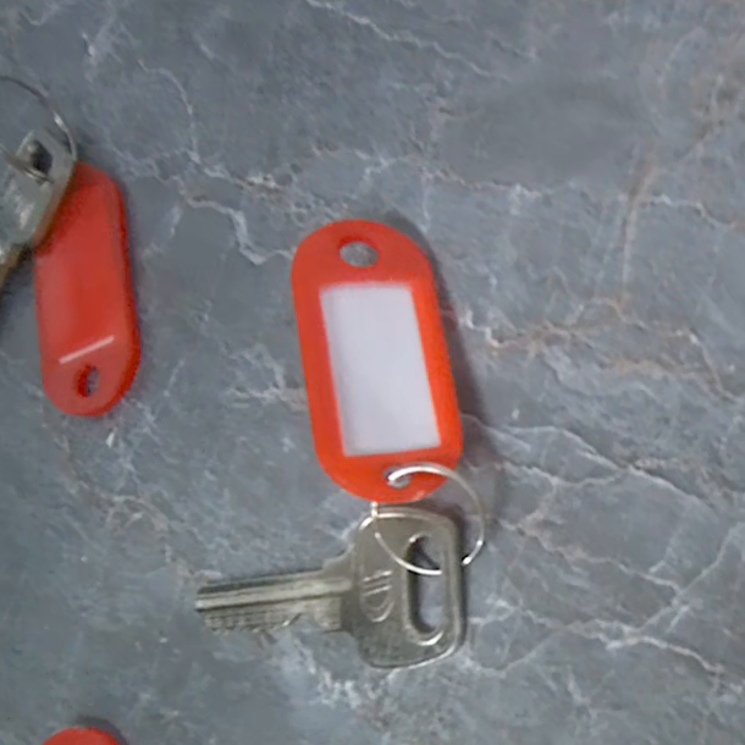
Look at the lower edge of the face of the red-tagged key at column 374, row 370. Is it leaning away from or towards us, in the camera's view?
towards us
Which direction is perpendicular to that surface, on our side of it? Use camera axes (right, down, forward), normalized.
(-0.11, -0.52, -0.85)
